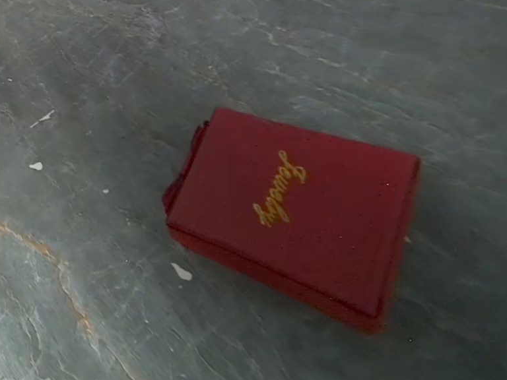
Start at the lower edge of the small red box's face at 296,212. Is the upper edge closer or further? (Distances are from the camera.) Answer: further
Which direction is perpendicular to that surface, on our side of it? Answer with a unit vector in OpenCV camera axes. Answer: x=-0.04, y=-0.48, z=-0.88
